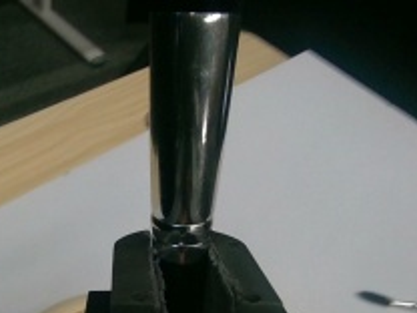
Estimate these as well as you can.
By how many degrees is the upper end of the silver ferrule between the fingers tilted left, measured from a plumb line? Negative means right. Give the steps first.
Ends: upper [193, 12]; lower [182, 251]
Axis, lower to upper (right, down, forward): x=0.06, y=-0.92, z=-0.38
Up: x=0.29, y=-0.70, z=-0.65
Result: 17
